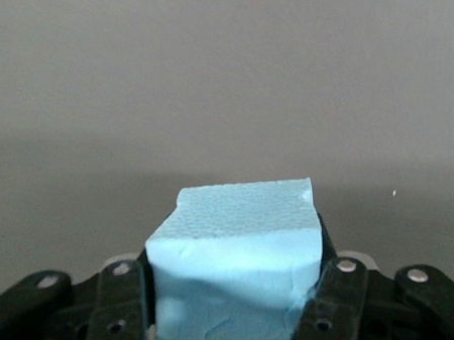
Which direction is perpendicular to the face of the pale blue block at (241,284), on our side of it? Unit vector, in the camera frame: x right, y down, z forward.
(-0.09, 0.28, -0.96)

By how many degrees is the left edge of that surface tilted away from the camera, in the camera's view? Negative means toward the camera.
3

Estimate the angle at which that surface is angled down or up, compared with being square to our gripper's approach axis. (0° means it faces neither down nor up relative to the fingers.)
Down by 1 degree

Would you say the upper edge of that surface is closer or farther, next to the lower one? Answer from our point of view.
Closer

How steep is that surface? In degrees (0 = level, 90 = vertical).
1 degree

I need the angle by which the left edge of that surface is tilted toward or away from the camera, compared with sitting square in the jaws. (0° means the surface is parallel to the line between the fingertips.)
Toward by 1 degree

